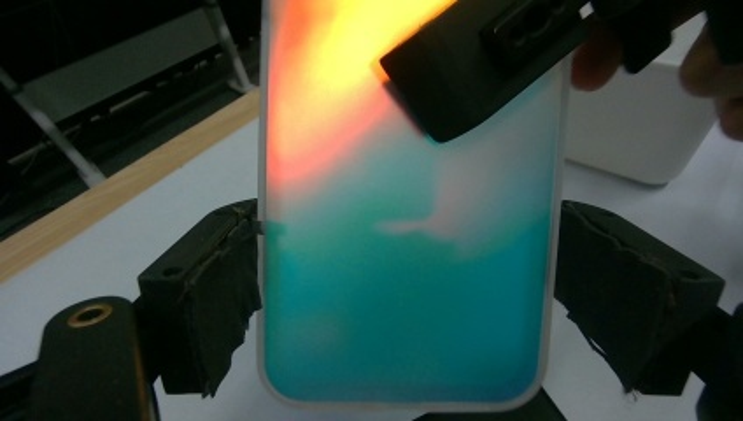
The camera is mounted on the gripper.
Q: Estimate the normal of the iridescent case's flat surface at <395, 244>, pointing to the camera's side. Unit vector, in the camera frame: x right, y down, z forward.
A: x=-0.04, y=0.10, z=-0.99
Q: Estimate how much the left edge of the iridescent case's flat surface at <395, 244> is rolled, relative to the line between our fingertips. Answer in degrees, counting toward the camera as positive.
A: -2
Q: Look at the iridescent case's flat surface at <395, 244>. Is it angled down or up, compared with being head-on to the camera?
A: down
